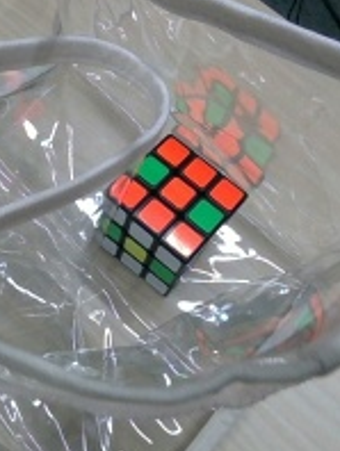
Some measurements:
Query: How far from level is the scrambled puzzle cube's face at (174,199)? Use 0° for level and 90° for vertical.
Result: 6°
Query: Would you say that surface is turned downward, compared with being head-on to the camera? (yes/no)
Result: No
